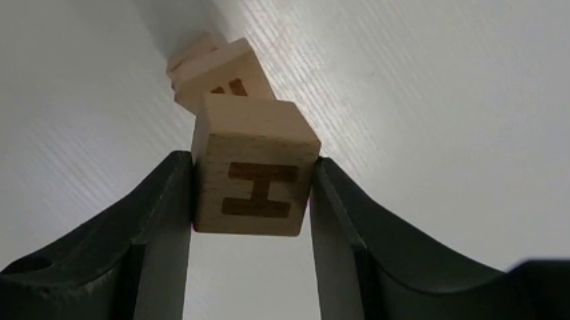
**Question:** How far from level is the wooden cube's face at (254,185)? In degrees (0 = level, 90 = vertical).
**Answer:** 9°

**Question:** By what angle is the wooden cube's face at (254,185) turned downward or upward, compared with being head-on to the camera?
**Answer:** 35° down

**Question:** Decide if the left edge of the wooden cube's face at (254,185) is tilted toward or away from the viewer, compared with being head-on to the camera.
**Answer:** Toward

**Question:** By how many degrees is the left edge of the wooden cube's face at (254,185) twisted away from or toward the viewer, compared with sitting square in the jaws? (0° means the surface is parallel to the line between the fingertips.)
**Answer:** 7° toward

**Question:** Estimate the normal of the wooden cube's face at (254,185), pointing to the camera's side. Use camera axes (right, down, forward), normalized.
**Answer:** x=0.18, y=0.52, z=-0.83

